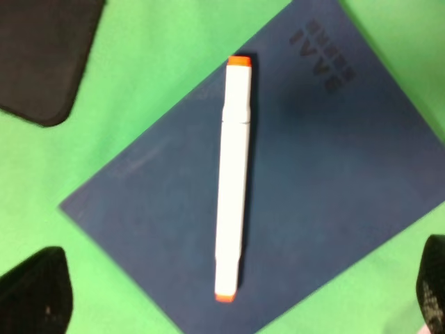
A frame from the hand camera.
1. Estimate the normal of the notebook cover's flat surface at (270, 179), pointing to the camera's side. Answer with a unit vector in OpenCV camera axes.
[-0.06, 0.23, -0.97]
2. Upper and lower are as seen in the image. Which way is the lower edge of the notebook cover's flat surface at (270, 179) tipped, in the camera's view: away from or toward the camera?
away
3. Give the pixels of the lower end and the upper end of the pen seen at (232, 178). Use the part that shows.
(225, 302) and (240, 56)
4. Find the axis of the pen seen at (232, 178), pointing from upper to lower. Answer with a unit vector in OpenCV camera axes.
[-0.05, 0.97, 0.23]
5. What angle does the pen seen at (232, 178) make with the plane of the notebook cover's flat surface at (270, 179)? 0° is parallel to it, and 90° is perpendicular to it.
0 degrees
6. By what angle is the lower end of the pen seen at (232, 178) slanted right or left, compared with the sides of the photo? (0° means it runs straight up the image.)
left by 4 degrees
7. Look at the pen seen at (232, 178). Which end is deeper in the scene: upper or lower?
lower
